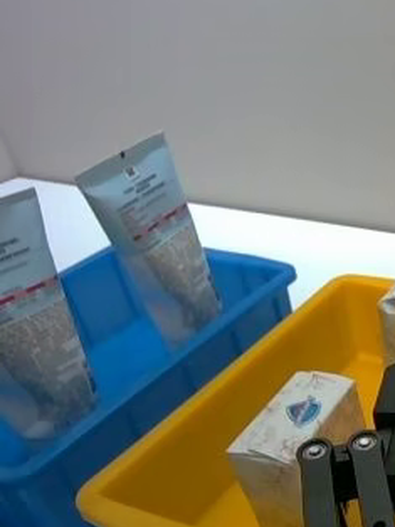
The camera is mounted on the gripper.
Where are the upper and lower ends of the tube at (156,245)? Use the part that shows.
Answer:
(109,144) and (200,338)
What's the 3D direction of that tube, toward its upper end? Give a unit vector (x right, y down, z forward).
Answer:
(-0.25, -0.69, -0.68)
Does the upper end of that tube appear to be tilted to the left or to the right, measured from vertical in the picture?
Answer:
Left.
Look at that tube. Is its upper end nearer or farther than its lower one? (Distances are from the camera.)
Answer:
Nearer.
